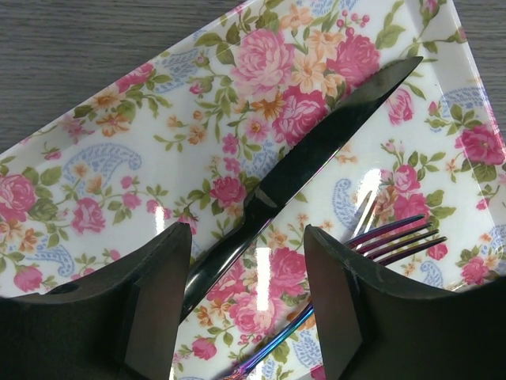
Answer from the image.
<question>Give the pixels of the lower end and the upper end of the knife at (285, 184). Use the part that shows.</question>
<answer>(169, 309) and (410, 48)</answer>
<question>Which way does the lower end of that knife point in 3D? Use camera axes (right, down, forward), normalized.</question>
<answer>(-0.67, 0.74, 0.11)</answer>
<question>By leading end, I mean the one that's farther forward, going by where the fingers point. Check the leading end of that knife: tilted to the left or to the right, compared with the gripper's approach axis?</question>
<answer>to the right</answer>
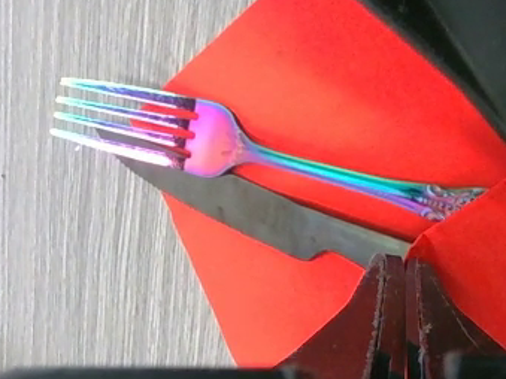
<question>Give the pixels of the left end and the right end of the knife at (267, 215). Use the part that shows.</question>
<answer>(116, 163) and (403, 261)</answer>
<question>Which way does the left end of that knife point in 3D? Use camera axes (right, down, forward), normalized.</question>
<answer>(-0.69, -0.23, 0.68)</answer>
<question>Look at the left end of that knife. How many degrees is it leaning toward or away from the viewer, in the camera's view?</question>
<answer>away from the viewer by 44 deg</answer>
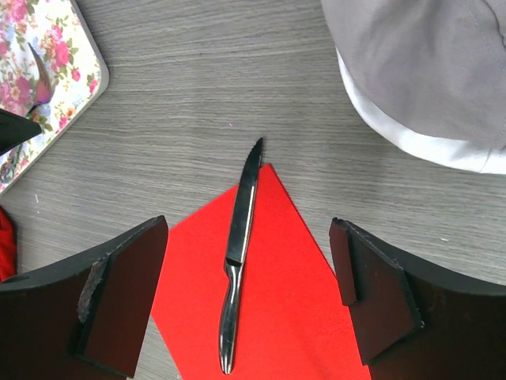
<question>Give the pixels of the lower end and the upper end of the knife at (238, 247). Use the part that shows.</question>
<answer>(220, 373) and (253, 136)</answer>
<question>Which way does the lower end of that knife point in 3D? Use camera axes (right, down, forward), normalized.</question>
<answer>(-0.14, 0.97, 0.21)</answer>
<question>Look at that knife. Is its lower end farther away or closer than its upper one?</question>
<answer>farther away</answer>
